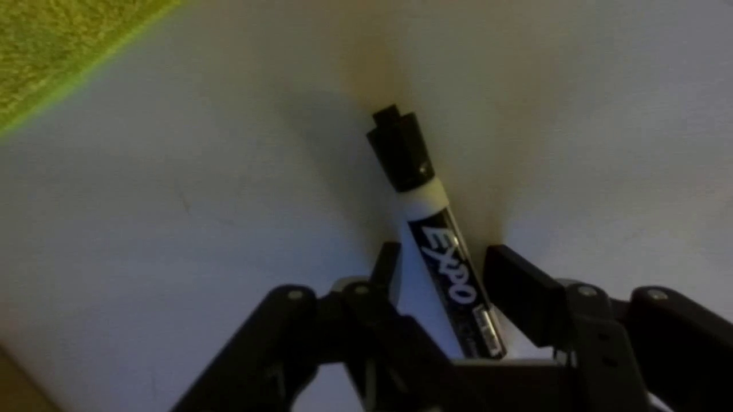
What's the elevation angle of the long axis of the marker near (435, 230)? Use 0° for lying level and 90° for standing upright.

2°

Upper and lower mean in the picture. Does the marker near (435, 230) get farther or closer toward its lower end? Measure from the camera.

farther

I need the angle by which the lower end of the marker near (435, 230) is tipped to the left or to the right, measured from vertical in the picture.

right by 24°

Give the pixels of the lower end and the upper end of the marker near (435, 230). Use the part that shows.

(492, 360) and (382, 109)

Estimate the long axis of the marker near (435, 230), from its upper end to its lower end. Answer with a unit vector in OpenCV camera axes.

(0.42, 0.89, 0.19)

